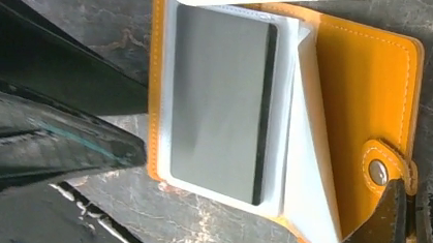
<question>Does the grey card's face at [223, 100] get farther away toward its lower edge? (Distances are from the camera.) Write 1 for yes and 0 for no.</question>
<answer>1</answer>
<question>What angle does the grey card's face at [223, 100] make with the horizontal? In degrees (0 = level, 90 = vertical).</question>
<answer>1 deg</answer>
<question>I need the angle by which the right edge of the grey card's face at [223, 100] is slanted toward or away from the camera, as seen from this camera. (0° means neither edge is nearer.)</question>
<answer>44 deg toward</answer>
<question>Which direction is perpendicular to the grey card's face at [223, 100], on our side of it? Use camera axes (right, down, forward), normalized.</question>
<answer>[-0.70, 0.15, -0.70]</answer>
